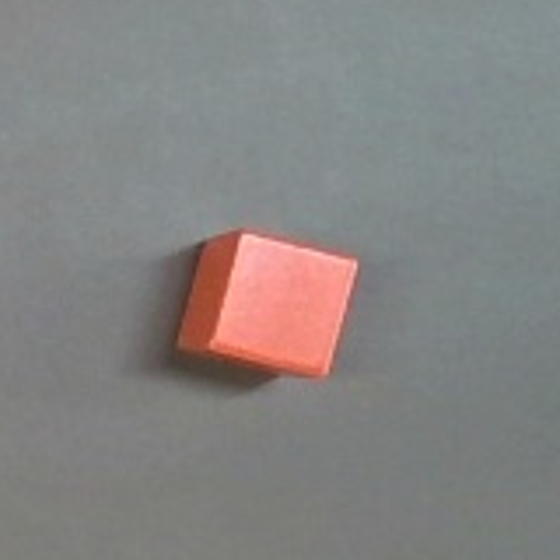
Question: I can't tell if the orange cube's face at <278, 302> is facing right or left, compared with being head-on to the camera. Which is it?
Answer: Right.

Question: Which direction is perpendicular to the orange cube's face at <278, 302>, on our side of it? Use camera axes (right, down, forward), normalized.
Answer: x=0.40, y=-0.05, z=-0.92

